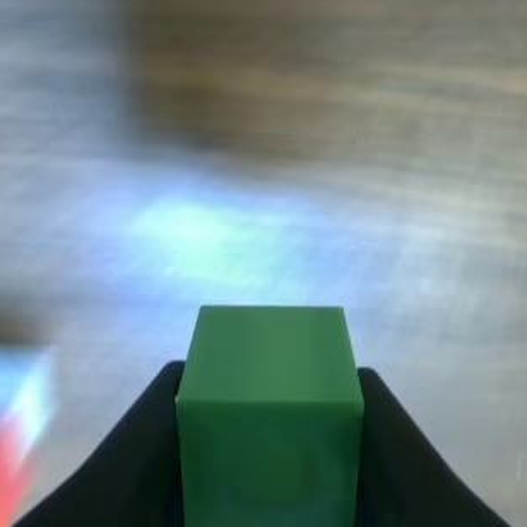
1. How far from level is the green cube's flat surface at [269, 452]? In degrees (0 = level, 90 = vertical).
8 degrees
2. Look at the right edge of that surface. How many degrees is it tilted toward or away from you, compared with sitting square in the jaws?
0 degrees
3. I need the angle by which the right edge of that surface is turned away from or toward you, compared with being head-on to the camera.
0 degrees
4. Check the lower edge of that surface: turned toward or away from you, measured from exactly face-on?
away
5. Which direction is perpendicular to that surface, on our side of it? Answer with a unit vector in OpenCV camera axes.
(-0.01, 0.32, -0.95)
